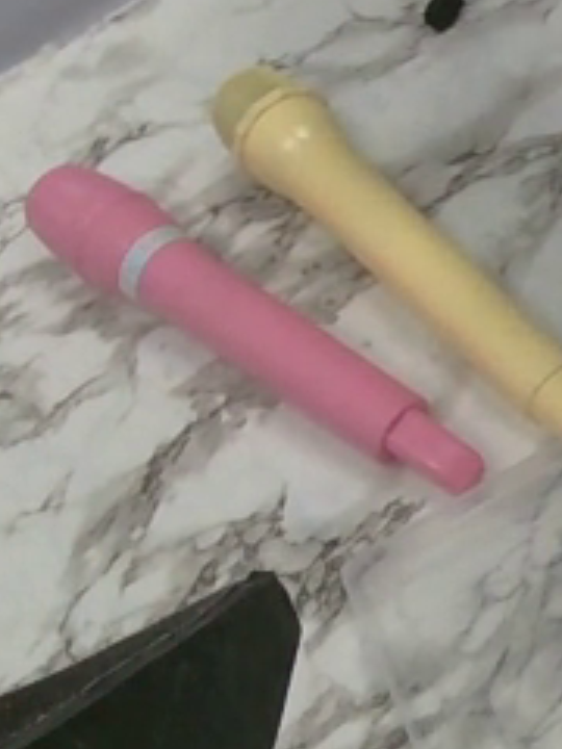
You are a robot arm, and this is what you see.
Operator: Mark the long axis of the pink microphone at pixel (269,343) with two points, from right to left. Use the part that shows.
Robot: (477,483) and (35,185)
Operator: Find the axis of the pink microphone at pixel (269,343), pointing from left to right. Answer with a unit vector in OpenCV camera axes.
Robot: x=0.72, y=0.51, z=-0.48
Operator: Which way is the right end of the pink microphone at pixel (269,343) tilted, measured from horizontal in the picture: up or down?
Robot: Down
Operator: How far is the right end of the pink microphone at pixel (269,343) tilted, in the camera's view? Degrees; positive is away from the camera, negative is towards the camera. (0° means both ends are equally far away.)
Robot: -31
